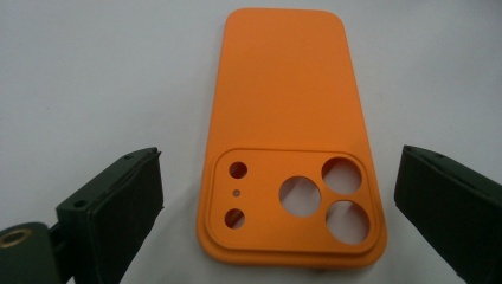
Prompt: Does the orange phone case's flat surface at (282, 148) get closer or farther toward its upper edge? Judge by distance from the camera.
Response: Farther

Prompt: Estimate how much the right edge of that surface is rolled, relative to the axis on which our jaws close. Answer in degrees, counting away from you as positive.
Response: 1

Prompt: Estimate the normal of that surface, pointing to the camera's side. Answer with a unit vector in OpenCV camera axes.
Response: (0.01, -0.51, -0.86)

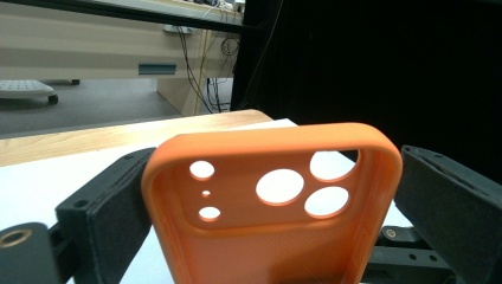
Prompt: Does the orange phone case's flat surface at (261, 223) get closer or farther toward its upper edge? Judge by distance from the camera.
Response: Closer

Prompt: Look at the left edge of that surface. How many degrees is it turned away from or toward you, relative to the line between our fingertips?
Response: Toward by 3°

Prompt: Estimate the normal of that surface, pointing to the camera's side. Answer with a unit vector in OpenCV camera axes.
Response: (0.04, 0.53, -0.85)

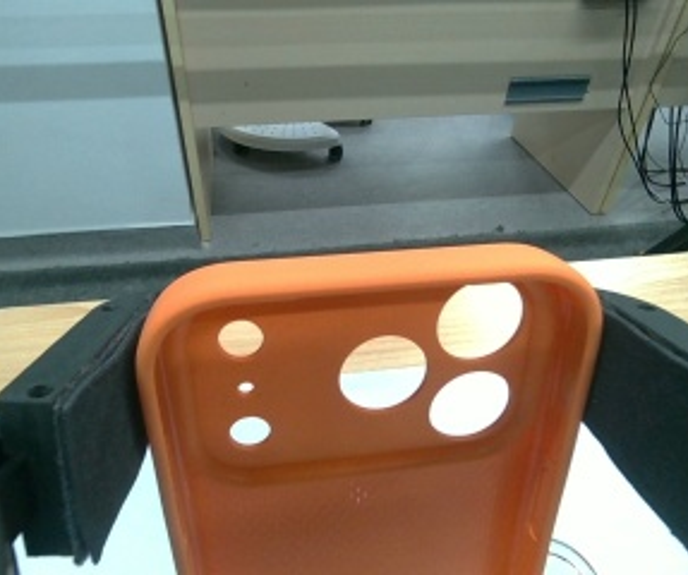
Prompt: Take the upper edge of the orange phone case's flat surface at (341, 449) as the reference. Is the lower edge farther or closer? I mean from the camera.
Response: Farther

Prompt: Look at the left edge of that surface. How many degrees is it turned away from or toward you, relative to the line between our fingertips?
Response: Toward by 5°

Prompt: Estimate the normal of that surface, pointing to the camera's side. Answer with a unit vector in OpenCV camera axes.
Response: (0.13, 0.44, -0.89)

